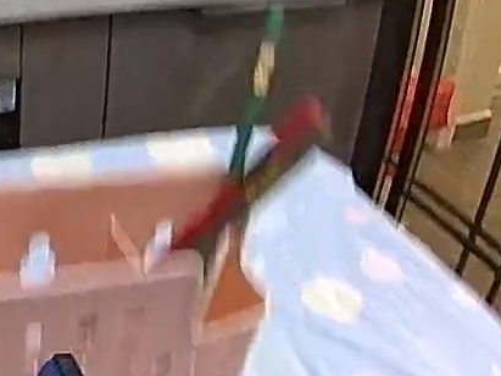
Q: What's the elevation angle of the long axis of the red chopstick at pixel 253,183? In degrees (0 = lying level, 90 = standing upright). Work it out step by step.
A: Ends: left 177,254; right 327,109
Axis, right to left (right, down, forward): (-0.69, 0.63, 0.37)
Up: (0.21, -0.85, -0.49)
Result: 58 degrees
